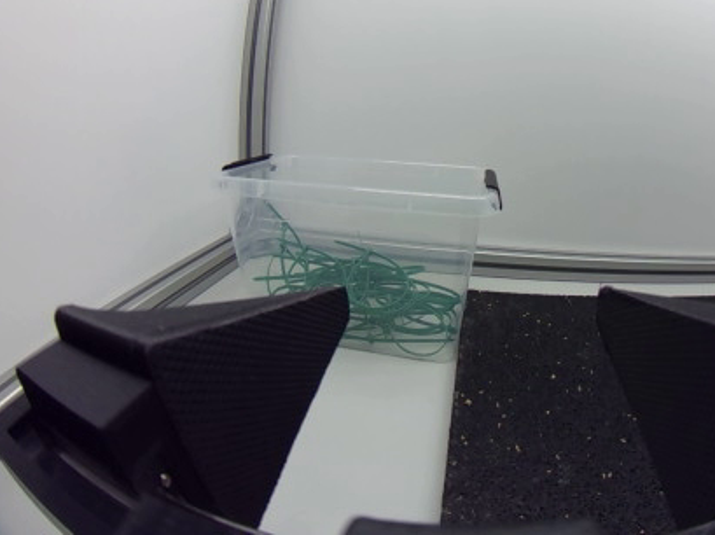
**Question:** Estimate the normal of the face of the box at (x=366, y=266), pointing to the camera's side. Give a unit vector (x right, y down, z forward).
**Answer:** [-0.32, 0.47, -0.82]

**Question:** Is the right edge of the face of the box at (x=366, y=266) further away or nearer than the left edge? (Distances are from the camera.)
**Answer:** Nearer.

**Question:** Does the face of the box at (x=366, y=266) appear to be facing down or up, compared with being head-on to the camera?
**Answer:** Down.

